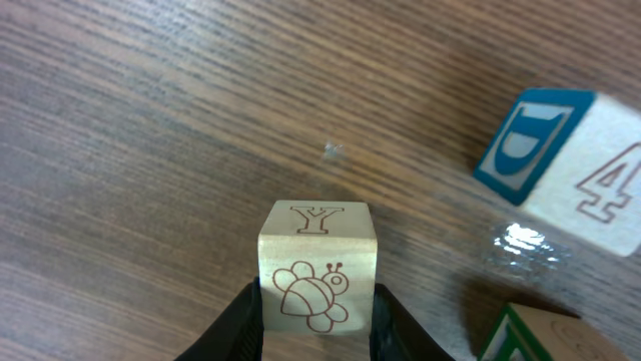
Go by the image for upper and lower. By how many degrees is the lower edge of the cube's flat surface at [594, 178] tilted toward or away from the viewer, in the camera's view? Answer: 21 degrees away from the viewer
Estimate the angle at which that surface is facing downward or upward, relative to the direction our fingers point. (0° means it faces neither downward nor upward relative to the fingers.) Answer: 8 degrees upward
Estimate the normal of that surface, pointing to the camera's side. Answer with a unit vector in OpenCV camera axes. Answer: [-0.05, 0.29, -0.95]
